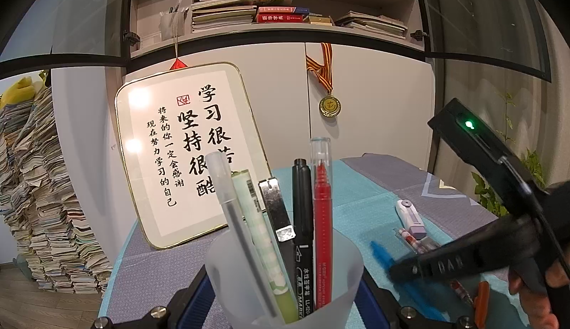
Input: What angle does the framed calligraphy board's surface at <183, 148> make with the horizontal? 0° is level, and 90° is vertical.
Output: 64°
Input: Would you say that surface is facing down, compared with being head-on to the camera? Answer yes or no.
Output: No
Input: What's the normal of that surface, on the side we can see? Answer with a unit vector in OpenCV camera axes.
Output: [0.45, -0.18, -0.88]
